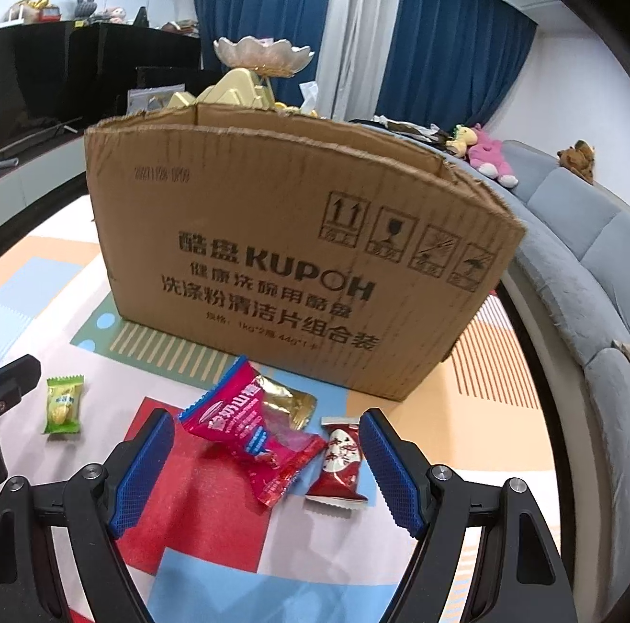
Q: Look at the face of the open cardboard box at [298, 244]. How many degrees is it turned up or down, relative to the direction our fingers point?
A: Down by 32 deg.
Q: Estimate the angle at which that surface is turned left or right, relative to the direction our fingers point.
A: Left by 19 deg.
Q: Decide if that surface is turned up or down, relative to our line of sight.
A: Down.
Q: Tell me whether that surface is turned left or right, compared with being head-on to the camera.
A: Left.
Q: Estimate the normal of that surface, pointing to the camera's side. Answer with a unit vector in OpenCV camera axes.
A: x=-0.16, y=0.66, z=-0.74
